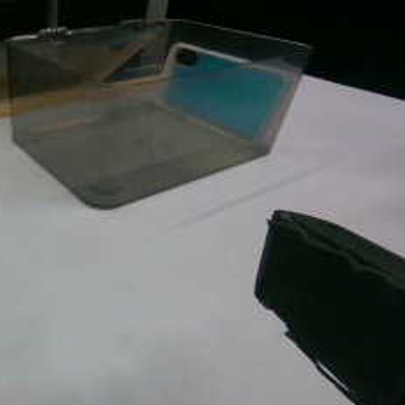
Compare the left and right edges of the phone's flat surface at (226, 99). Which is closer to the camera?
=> Left
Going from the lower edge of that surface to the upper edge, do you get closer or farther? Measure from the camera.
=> Closer
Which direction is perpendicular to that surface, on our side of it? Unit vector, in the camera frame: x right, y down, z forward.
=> [0.74, 0.49, -0.47]
